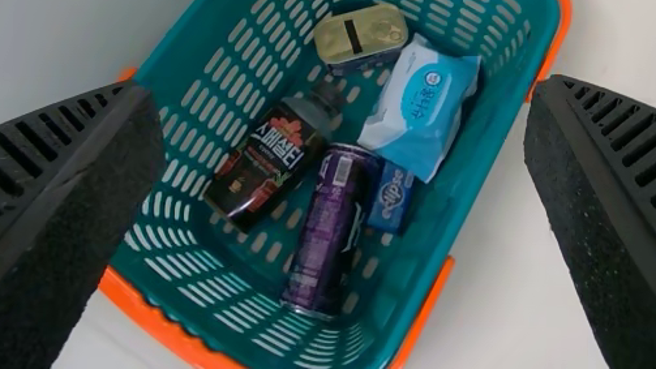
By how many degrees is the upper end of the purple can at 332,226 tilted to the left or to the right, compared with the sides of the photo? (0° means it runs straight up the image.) to the right by 16°
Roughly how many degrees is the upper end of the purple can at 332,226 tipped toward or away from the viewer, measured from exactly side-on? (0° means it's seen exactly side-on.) away from the viewer by 4°
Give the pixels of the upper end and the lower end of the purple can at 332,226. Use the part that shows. 355,146 and 306,314
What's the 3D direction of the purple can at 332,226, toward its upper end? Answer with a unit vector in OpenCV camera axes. (0.29, -0.95, 0.15)
